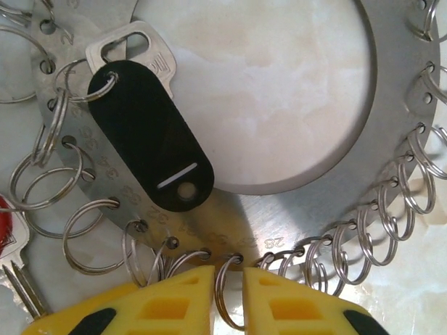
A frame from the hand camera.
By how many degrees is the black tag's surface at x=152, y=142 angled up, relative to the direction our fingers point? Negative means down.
11

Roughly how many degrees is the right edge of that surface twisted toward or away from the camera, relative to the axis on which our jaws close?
8 degrees away

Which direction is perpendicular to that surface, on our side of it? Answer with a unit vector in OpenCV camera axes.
(0.12, 0.22, -0.97)

